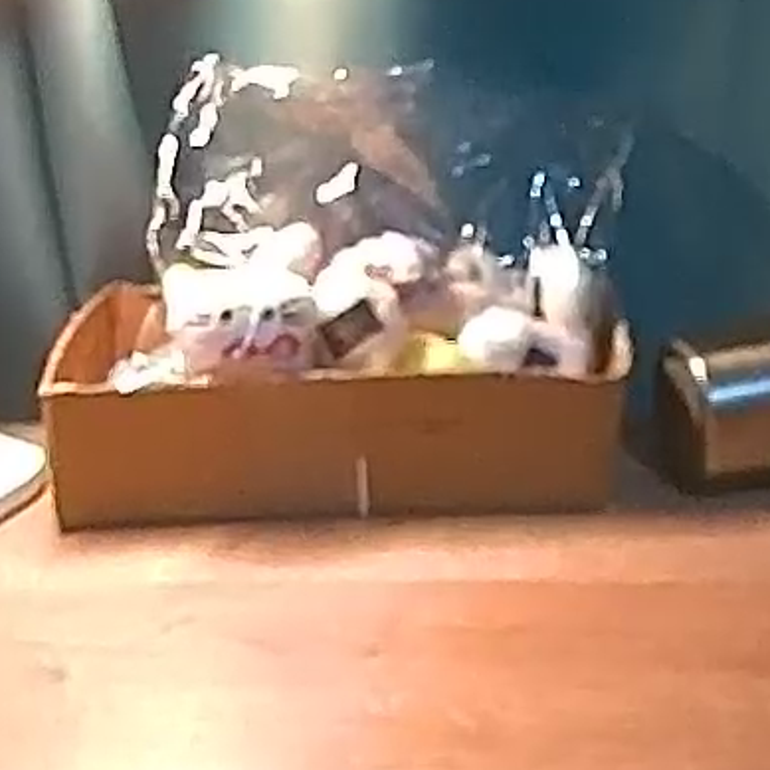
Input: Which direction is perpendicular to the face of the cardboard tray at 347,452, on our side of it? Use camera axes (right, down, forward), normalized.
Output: (-0.04, 0.42, -0.91)
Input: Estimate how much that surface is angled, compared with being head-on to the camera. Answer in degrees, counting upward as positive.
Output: -28
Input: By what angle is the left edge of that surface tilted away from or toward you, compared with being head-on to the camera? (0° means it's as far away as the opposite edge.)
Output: Away by 3 deg.
